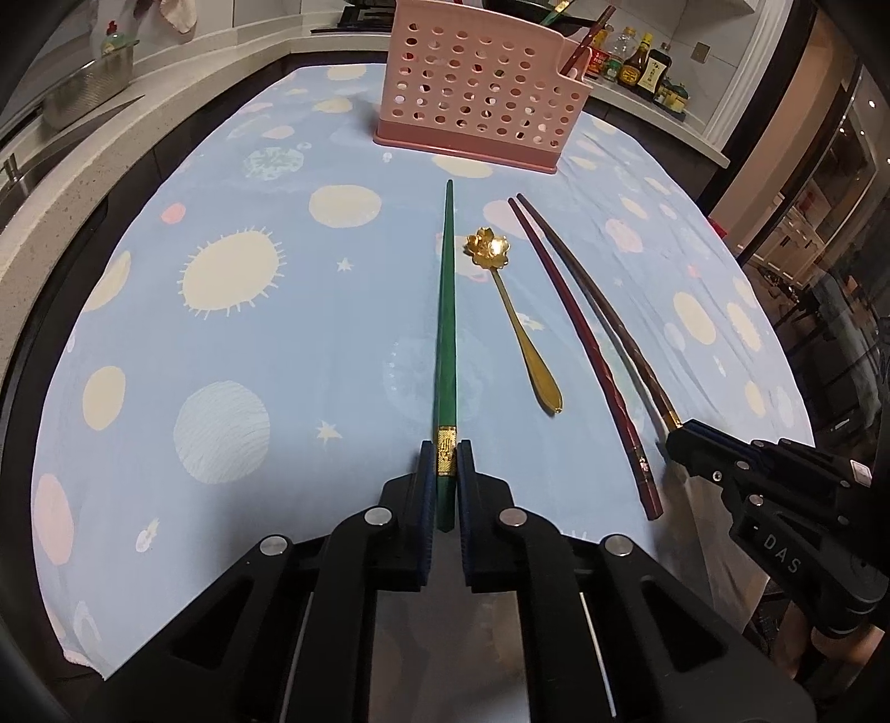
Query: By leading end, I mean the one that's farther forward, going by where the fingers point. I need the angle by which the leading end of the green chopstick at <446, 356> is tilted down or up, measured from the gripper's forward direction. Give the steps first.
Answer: Ends: upper <448, 180>; lower <444, 531>
Axis, lower to upper (right, down, forward): [0.01, -0.84, 0.54]
Fingers: [-0.01, -0.27, 0.96]
Result: up by 42°
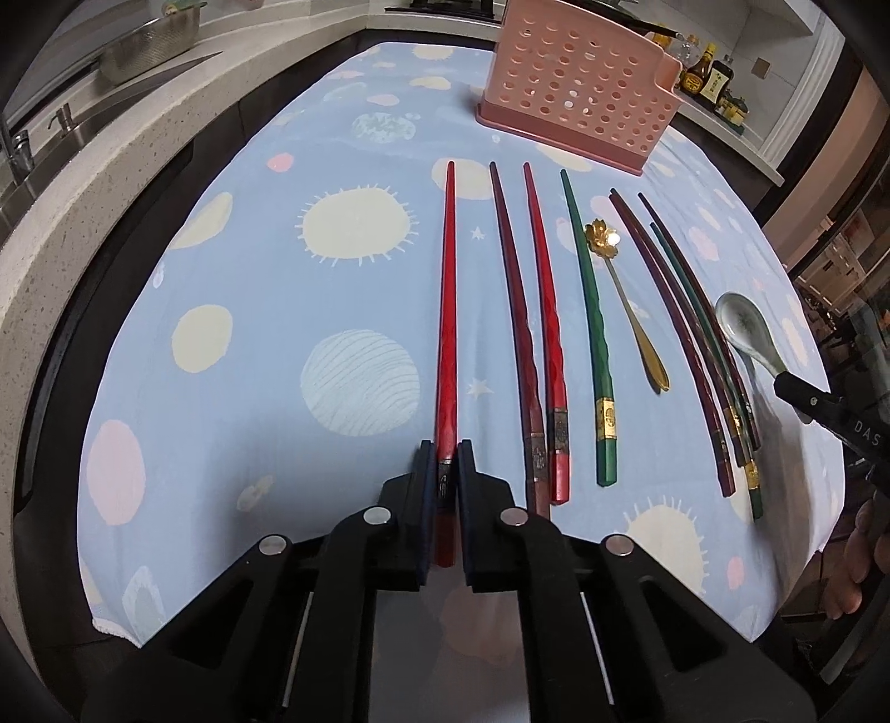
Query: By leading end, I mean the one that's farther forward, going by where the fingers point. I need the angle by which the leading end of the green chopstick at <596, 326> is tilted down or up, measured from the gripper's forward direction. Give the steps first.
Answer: Ends: upper <562, 170>; lower <607, 486>
Axis, lower to upper (right, down, forward): [0.12, -0.87, 0.47]
Fingers: [-0.01, -0.27, 0.96]
Result: up by 46°
